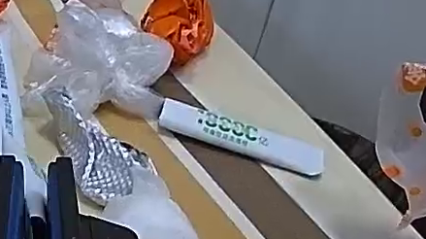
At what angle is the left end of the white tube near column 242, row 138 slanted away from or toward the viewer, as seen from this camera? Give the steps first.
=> Ends: left column 160, row 111; right column 324, row 164
Axis, right to left (right, down, forward): (-0.94, -0.31, -0.12)
Result: 11 degrees toward the viewer.
